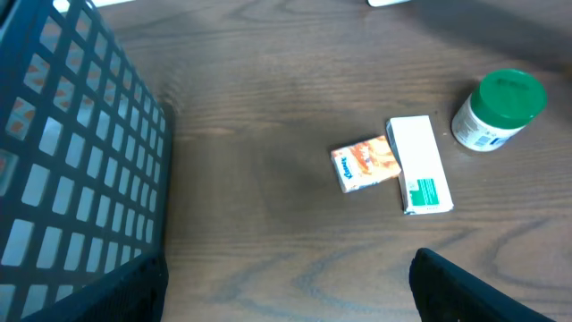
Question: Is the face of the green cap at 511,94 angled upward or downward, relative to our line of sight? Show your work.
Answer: Normal (right, down, forward): (-0.18, -0.37, -0.91)
Result: upward

